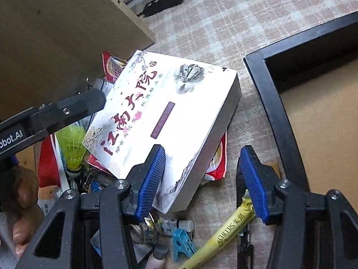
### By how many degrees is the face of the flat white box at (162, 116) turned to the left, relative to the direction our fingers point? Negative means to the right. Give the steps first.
Normal (right, down, forward): (-0.41, -0.17, -0.90)
Fingers: (0.12, -0.43, 0.90)
Result: 21

